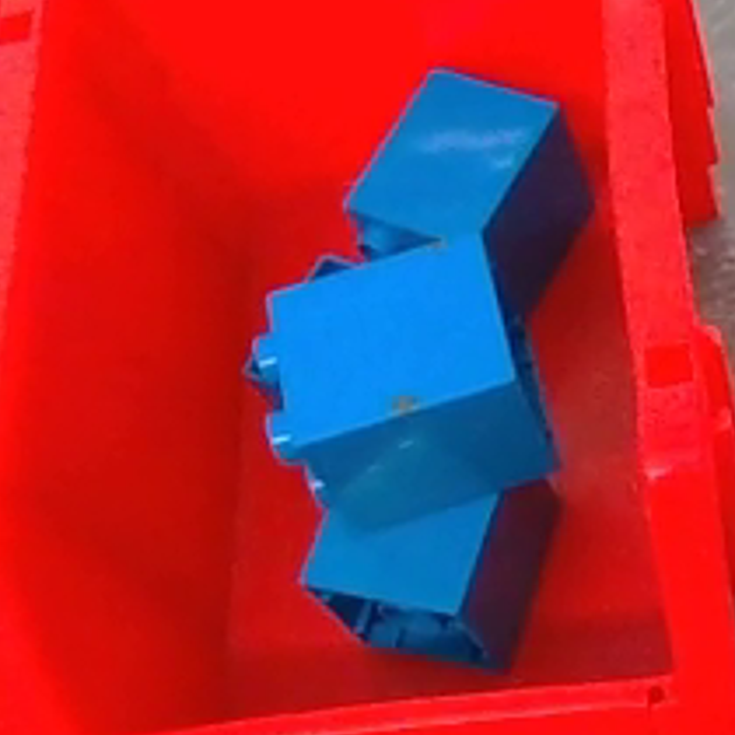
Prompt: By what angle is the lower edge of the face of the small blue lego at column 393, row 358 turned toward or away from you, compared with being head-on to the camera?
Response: 32 deg toward.

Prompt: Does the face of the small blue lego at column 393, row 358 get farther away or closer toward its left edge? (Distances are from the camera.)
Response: Farther away.

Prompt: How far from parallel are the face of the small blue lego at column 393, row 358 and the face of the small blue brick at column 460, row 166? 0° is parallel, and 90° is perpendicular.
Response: 1 deg.

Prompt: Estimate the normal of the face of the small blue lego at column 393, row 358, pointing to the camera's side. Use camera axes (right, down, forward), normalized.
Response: (-0.35, -0.49, -0.80)

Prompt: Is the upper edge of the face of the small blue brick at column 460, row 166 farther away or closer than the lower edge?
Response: Farther away.

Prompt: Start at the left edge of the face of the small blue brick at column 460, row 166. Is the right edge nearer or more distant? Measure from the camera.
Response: Nearer.

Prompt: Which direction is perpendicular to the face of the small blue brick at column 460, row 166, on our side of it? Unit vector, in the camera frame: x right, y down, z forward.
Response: (-0.34, -0.50, -0.80)

